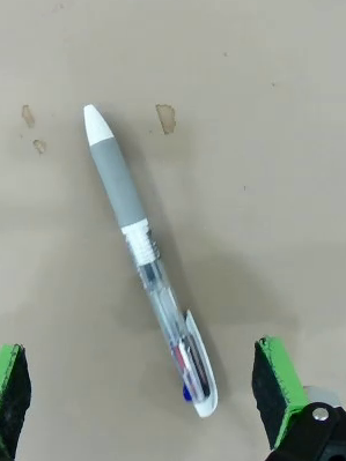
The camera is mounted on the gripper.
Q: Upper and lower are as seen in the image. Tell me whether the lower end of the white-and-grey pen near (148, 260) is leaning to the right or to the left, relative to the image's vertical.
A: Right.
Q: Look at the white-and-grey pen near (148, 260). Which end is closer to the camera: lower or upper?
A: Upper.
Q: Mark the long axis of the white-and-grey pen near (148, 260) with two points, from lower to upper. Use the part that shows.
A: (210, 414) and (85, 106)
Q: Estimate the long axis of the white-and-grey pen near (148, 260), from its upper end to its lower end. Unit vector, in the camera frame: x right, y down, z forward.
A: x=0.37, y=0.92, z=0.12
